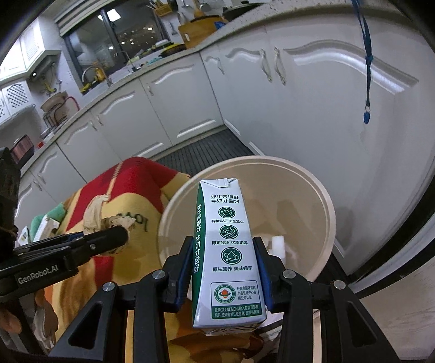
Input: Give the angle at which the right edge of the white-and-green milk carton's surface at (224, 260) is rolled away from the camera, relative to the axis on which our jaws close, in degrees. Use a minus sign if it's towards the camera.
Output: 3
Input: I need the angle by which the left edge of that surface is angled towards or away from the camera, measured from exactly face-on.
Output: 5 deg towards the camera.
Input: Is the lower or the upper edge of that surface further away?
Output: The upper edge.
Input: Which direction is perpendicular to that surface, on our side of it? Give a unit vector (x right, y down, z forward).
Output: x=0.05, y=-0.83, z=-0.56
